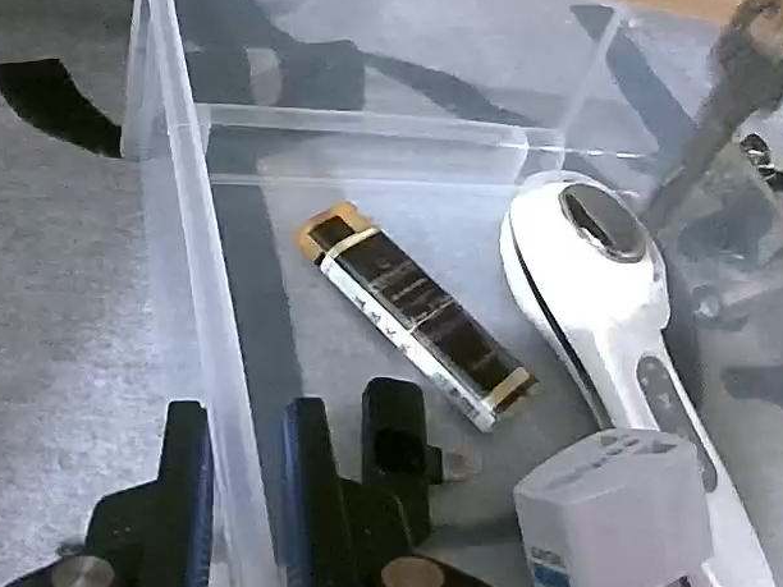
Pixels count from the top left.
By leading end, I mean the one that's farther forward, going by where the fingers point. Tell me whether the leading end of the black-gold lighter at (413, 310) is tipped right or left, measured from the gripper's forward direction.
left

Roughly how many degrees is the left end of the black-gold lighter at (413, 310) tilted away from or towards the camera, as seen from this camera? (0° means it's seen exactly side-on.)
16° away from the camera

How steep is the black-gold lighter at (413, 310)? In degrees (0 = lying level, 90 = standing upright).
0°

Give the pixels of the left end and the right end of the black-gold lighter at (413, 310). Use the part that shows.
(313, 213) and (512, 407)

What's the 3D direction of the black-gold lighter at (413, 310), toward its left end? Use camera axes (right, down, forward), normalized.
(-0.68, -0.67, 0.30)

